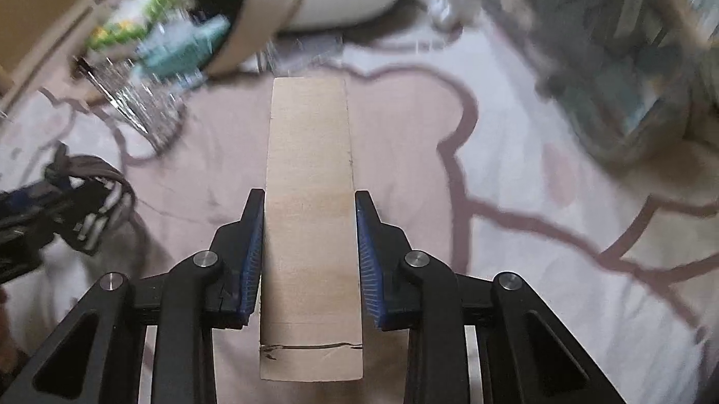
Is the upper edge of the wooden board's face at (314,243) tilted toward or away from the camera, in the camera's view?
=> away from the camera
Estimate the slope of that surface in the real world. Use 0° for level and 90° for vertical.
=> 16 deg
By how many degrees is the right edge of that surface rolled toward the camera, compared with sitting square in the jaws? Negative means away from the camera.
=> 1
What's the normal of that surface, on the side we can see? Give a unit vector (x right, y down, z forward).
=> (0.12, -0.34, -0.93)
